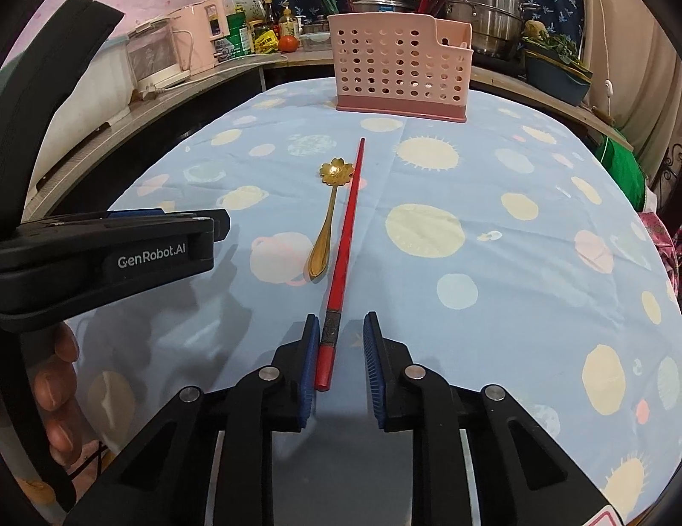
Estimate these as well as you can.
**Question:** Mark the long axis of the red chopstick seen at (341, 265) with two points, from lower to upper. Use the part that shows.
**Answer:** (320, 392) and (362, 137)

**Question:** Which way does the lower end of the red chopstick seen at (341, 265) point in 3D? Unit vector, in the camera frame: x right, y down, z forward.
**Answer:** x=-0.13, y=0.77, z=-0.62

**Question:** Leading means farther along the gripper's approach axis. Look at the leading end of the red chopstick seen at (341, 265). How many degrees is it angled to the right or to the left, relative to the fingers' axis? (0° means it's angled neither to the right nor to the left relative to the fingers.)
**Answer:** 9 deg to the right.

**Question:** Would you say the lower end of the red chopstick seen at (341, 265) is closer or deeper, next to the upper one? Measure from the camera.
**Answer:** Closer.

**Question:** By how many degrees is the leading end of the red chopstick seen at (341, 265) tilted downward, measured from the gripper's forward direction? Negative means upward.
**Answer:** -35

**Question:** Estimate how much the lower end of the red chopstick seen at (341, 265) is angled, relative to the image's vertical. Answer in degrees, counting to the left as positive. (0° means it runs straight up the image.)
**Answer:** 9

